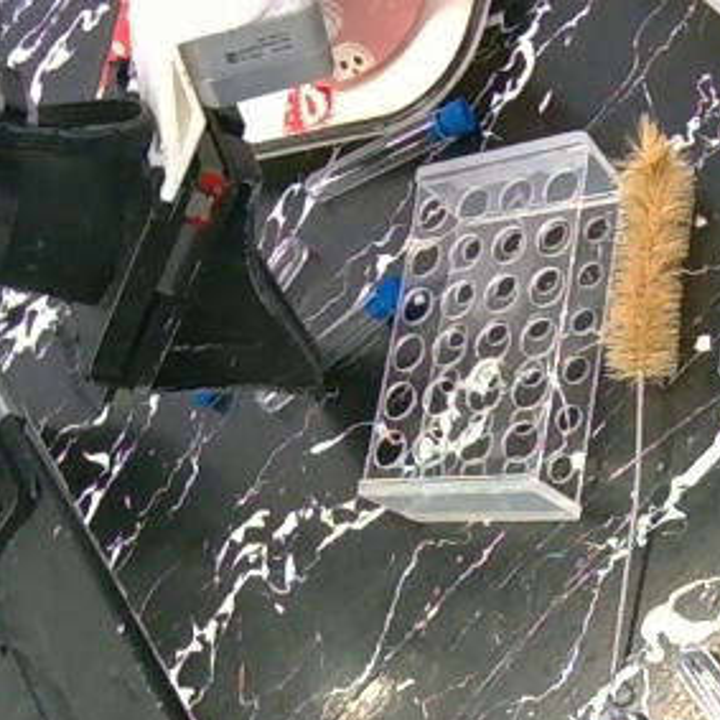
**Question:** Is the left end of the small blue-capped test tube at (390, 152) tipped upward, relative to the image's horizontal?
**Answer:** nope

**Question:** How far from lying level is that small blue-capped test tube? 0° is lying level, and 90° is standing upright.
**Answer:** 3°

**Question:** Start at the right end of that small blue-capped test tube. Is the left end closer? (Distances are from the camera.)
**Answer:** nope

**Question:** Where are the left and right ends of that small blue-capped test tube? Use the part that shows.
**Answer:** (306, 191) and (474, 114)

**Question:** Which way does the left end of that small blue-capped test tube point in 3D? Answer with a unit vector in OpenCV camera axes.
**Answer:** [-0.74, 0.26, 0.62]

